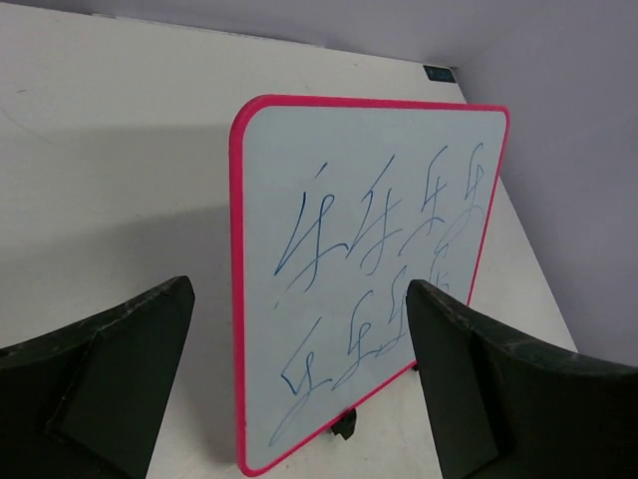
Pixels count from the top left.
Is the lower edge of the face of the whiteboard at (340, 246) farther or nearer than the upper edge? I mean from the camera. farther
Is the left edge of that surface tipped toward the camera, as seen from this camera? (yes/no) yes
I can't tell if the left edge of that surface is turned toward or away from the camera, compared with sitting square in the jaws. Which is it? toward the camera
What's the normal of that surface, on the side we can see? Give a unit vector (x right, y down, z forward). x=0.69, y=0.29, z=-0.66
